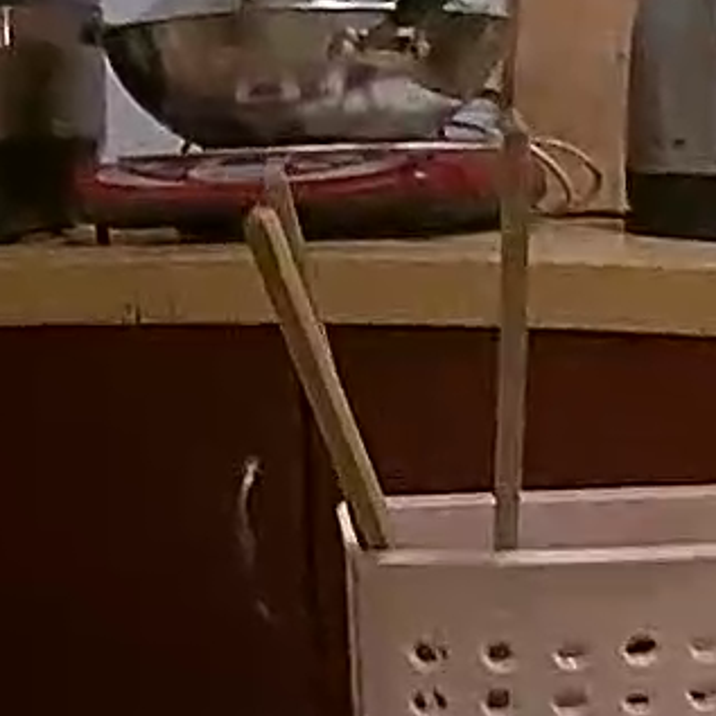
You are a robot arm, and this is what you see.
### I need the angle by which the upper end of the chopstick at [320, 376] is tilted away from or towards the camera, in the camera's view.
28° towards

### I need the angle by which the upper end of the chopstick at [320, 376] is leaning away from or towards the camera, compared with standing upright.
20° towards

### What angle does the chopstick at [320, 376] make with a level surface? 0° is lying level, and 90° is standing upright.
65°

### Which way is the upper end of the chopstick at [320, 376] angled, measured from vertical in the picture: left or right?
Left

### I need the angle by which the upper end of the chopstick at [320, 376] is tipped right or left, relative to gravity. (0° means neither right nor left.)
17° left

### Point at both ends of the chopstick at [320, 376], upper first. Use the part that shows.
[257, 199] and [384, 552]

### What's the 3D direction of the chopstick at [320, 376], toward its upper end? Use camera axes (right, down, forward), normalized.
[-0.29, -0.84, -0.46]

